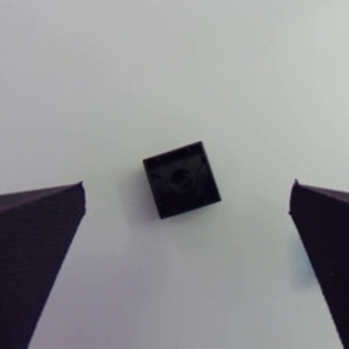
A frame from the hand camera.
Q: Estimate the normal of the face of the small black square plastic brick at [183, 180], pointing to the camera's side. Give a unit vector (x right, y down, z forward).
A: [-0.12, -0.02, -0.99]
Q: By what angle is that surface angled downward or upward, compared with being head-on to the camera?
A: 0°
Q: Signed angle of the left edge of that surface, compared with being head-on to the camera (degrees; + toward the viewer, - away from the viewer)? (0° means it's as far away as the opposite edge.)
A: -5
